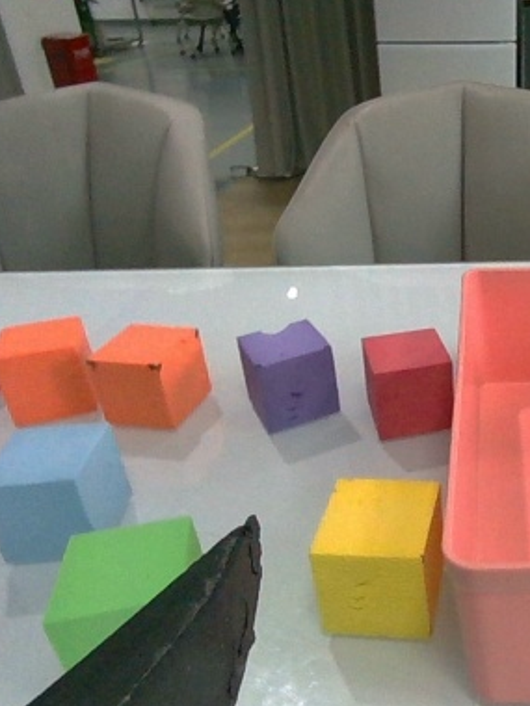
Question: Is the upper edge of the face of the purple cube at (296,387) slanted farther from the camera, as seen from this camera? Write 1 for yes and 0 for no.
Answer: 0

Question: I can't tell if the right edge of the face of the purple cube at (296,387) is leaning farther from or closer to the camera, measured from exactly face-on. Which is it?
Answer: Farther.

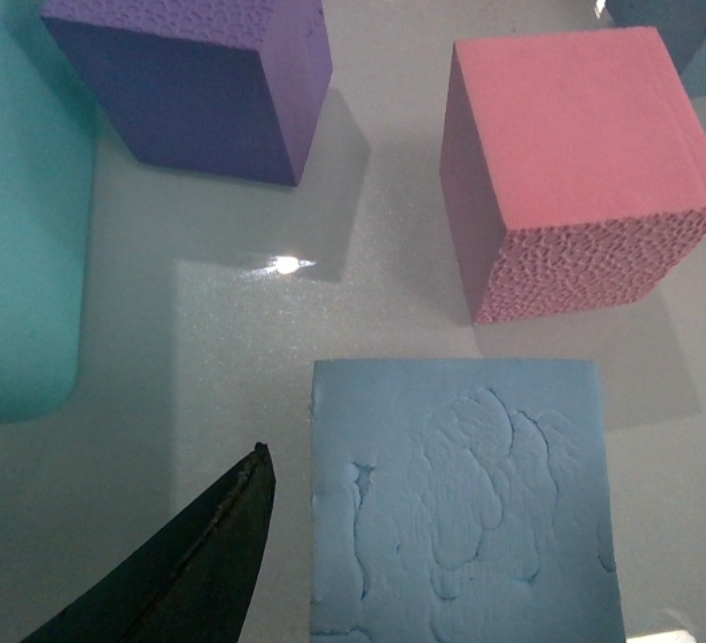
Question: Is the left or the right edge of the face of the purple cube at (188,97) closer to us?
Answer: Right.

